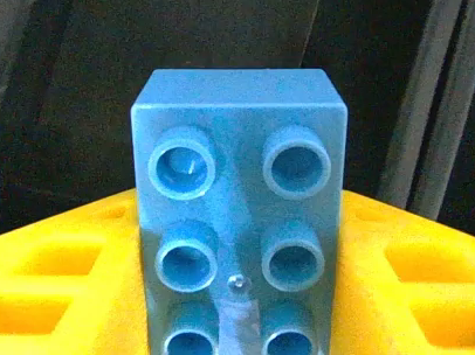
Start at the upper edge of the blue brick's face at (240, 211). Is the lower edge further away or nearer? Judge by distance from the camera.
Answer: Further away
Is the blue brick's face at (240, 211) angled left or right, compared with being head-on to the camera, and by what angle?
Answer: 2 deg right
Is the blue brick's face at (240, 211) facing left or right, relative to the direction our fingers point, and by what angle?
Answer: 2 deg right
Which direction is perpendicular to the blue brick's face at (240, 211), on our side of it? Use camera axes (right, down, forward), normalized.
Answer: (0.02, 0.43, -0.90)
